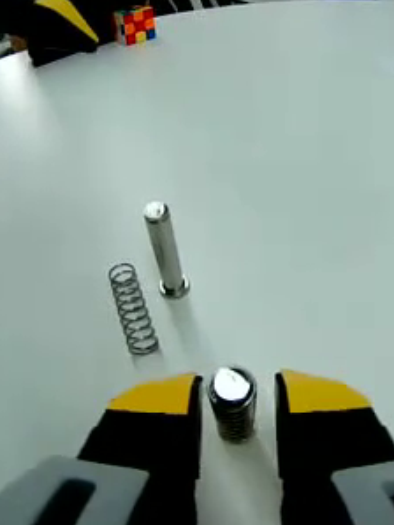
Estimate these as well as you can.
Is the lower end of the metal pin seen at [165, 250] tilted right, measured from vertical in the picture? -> yes
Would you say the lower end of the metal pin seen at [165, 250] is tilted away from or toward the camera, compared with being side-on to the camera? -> away
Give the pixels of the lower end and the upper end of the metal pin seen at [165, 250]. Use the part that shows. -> [177, 298] and [154, 201]
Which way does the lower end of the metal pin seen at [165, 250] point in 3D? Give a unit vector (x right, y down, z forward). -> x=0.10, y=0.63, z=0.77
